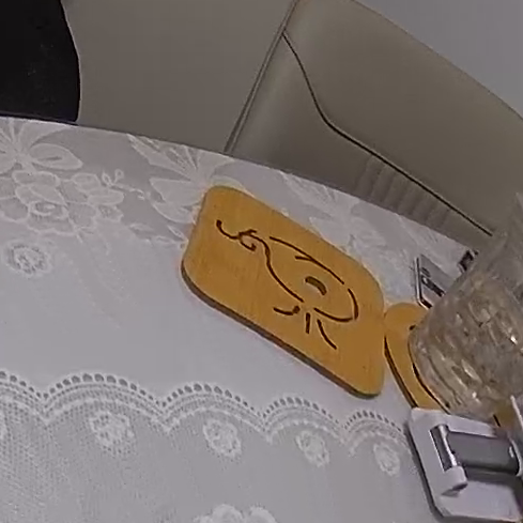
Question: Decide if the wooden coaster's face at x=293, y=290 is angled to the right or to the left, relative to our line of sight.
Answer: to the right

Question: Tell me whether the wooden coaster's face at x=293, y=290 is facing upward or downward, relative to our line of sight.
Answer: upward

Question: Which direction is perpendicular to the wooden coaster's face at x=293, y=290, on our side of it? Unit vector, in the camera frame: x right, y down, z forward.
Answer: (0.46, -0.72, -0.53)

